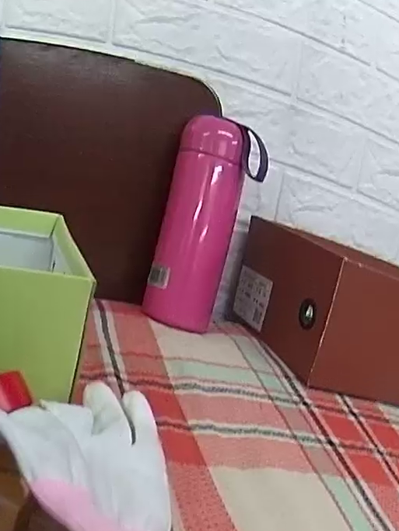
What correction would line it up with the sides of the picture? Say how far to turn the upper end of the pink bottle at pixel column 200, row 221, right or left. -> turn it 14° left
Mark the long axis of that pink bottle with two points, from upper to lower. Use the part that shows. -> column 224, row 118 and column 170, row 325
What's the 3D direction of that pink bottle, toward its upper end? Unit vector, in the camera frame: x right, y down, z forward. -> x=0.30, y=-0.95, z=0.07
